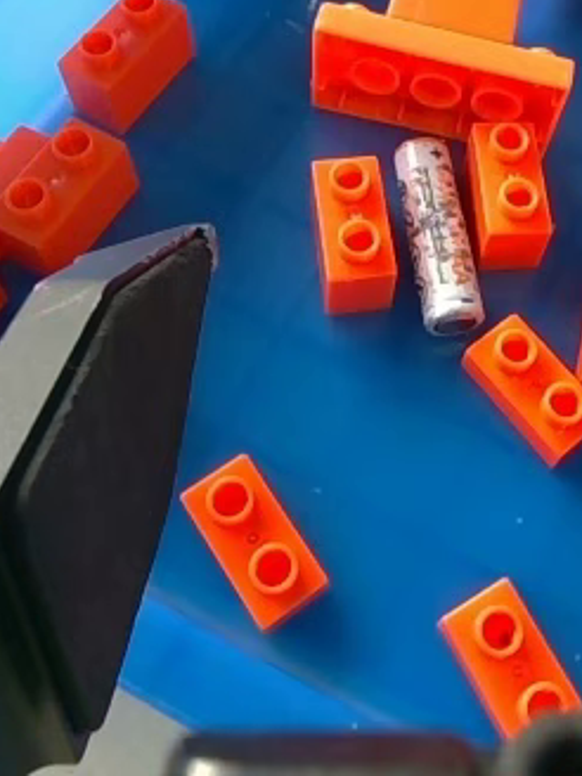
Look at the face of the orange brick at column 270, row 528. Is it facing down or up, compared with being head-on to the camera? up
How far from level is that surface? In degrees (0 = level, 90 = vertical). 3 degrees
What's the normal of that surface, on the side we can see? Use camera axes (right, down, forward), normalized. x=0.02, y=-0.36, z=-0.93
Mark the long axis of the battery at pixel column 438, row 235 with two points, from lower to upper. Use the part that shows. column 458, row 334 and column 418, row 137
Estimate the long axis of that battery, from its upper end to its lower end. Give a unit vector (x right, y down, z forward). x=0.12, y=0.93, z=-0.34
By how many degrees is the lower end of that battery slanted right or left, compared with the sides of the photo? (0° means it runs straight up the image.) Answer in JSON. {"direction": "right", "degrees": 12}
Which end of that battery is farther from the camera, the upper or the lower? upper
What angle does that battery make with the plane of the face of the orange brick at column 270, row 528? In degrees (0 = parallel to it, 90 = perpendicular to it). 1 degree
